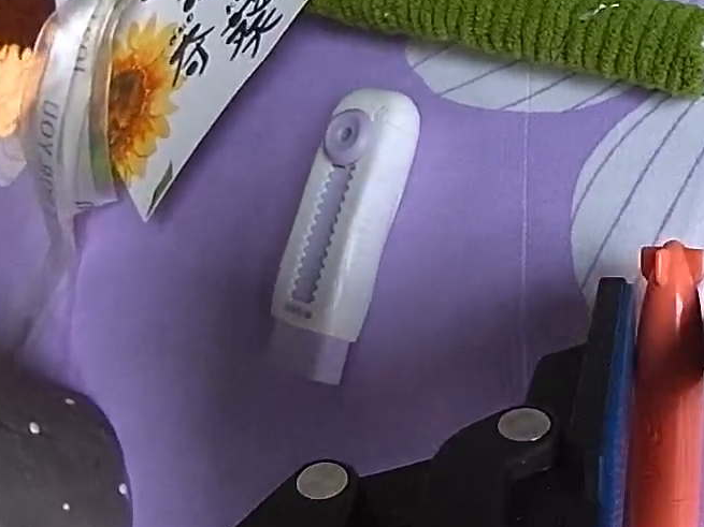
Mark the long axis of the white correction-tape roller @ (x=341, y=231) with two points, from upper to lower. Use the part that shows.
(x=388, y=89) and (x=303, y=376)
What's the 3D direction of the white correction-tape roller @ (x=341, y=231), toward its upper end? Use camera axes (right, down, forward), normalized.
x=0.30, y=-0.95, z=0.02
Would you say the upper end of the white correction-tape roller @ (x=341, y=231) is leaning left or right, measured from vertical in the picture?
right
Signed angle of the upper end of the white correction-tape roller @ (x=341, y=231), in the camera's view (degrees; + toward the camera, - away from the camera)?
-4
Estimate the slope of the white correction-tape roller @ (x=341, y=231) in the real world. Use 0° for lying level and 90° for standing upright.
3°
